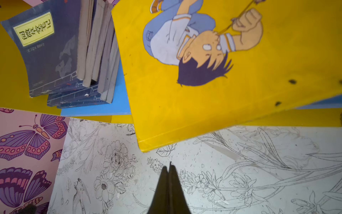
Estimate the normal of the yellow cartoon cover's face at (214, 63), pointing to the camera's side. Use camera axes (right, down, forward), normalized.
[-0.42, -0.11, -0.90]
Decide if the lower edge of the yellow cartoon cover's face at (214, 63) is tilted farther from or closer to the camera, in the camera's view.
closer
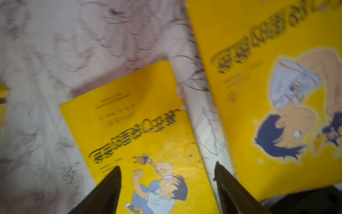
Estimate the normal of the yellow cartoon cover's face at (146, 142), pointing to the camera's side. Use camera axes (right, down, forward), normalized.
[-0.08, 0.26, -0.96]
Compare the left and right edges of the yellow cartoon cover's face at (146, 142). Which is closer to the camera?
right
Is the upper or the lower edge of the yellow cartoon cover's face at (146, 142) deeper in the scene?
lower
